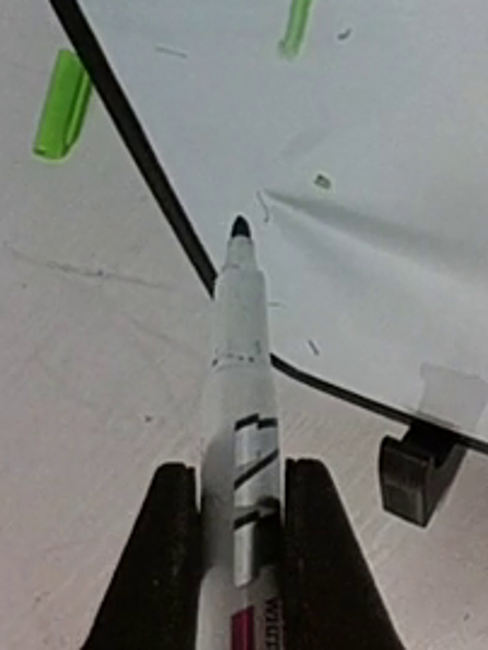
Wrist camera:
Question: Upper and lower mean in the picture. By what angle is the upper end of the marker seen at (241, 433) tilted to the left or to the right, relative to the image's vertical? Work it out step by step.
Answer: Ends: upper (240, 218); lower (242, 649)
Result: 0°

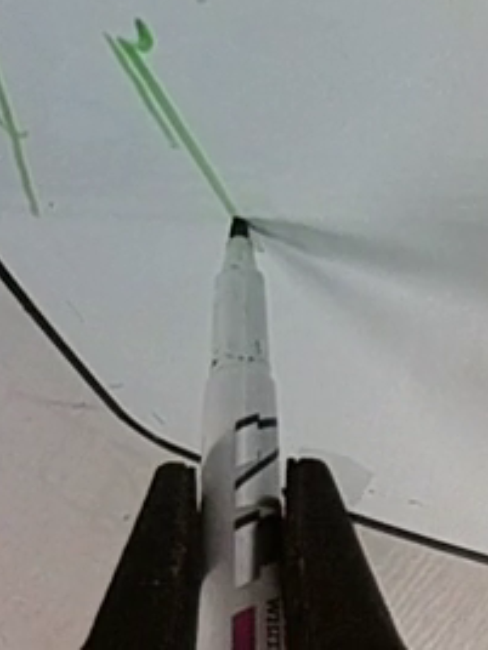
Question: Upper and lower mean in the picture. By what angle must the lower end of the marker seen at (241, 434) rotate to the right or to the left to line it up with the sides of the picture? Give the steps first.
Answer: Ends: lower (244, 649); upper (239, 219)
Result: Turn it 1° to the left

